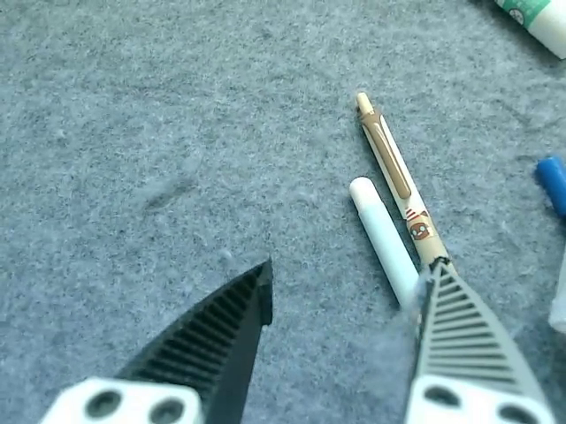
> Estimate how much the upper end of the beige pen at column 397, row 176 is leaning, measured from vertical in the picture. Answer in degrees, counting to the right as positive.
-24
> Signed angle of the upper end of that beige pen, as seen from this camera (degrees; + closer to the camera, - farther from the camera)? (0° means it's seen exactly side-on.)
-17
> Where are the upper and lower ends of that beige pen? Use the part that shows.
column 361, row 92 and column 435, row 261
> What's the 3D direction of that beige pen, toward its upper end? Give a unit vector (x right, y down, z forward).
(-0.30, -0.91, 0.30)
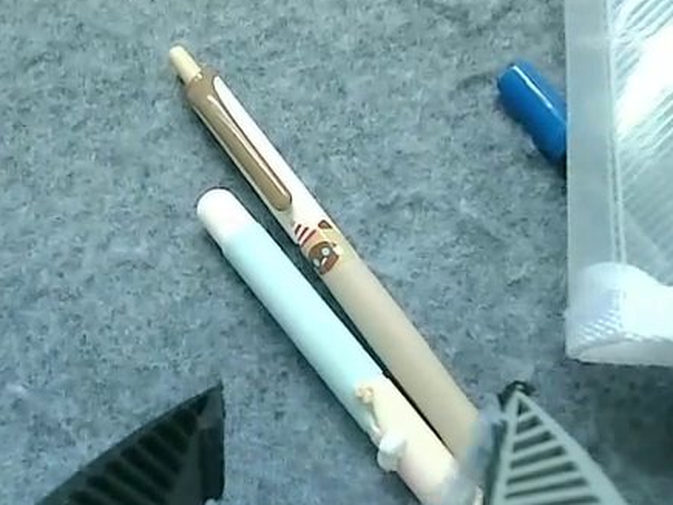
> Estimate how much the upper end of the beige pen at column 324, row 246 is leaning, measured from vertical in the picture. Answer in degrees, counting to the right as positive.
-37
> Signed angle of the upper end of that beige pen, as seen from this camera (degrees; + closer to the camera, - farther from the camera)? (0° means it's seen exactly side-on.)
-15
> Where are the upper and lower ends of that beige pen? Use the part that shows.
column 174, row 46 and column 476, row 447
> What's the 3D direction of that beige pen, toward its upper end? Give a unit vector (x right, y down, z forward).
(-0.59, -0.78, 0.21)
